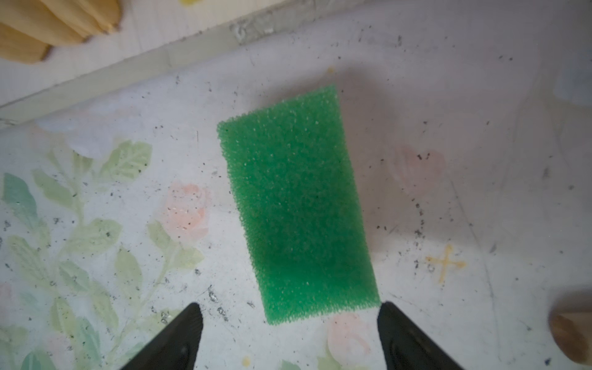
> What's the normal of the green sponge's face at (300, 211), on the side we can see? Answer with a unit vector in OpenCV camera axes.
[-0.09, 0.04, -0.99]
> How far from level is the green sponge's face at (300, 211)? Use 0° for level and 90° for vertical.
1°.
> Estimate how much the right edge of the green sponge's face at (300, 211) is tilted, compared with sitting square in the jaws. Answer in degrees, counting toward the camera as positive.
7
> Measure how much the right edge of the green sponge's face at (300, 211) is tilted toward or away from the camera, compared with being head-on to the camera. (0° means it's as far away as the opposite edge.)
Toward by 4°.
